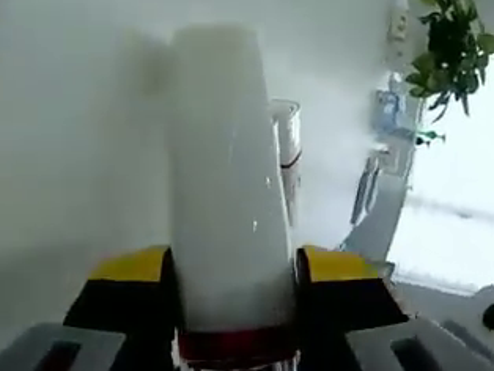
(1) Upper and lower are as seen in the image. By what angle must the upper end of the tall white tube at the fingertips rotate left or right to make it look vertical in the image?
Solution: Turn it 6 degrees right.
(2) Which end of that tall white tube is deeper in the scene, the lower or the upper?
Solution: Upper.
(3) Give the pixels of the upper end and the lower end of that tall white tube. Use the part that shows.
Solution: (x=208, y=25) and (x=242, y=331)
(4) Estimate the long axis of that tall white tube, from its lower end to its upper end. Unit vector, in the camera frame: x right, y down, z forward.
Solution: x=-0.13, y=-0.95, z=0.30
